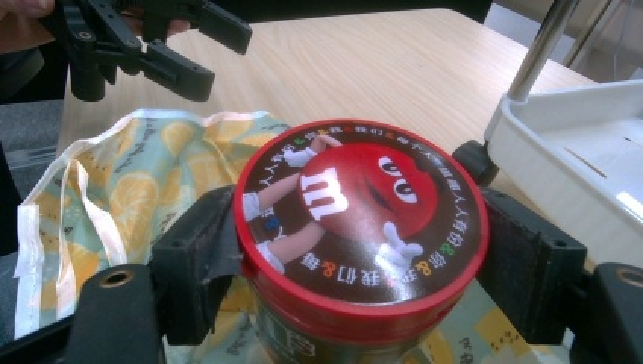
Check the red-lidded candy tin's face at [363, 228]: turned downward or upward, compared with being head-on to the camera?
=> up
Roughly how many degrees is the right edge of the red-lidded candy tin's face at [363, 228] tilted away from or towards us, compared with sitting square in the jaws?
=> away by 3°
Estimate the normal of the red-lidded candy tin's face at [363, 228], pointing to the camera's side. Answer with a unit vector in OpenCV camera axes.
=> (0.06, -0.66, -0.75)
